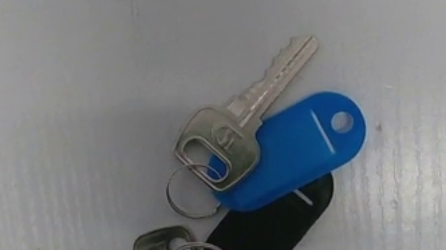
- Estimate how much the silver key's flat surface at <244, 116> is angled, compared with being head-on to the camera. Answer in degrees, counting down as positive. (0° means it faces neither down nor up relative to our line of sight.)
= -8
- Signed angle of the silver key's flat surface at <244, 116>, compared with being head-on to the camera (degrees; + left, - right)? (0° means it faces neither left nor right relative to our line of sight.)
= 6
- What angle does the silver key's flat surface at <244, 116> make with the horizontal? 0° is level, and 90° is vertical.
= 8 degrees
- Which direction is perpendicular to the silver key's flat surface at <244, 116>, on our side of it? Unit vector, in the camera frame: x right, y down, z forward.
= [-0.14, -0.12, -0.98]
